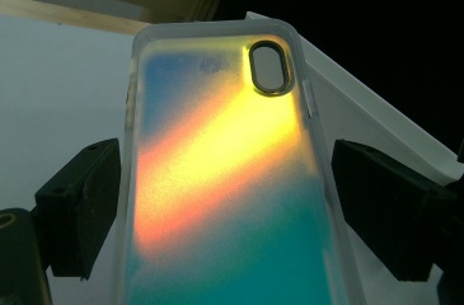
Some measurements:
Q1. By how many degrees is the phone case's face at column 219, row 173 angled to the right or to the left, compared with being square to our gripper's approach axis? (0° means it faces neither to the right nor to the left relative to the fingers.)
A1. 0°

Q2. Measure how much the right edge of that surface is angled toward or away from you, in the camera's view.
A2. away by 4°

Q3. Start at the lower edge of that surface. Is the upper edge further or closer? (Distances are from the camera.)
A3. further

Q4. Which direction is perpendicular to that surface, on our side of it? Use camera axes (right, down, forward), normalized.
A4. x=0.11, y=-0.42, z=-0.90

